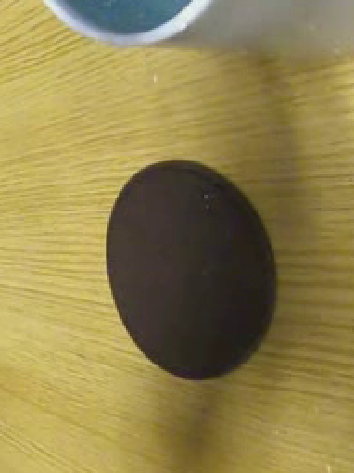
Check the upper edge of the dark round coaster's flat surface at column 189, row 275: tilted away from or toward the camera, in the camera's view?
toward

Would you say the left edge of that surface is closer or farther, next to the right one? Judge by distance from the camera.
farther

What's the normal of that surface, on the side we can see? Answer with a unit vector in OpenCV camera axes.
x=-0.63, y=0.12, z=-0.77

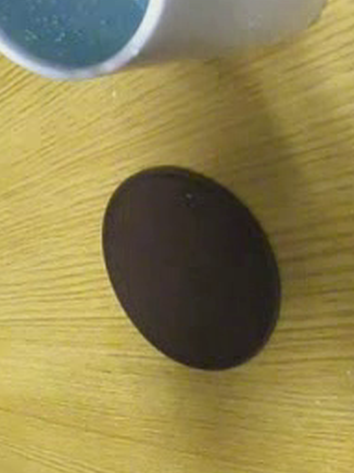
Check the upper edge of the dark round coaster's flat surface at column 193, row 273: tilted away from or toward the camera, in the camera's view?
toward

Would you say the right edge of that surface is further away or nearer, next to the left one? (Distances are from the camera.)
nearer

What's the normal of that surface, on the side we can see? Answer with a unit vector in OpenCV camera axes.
x=-0.58, y=0.27, z=-0.77

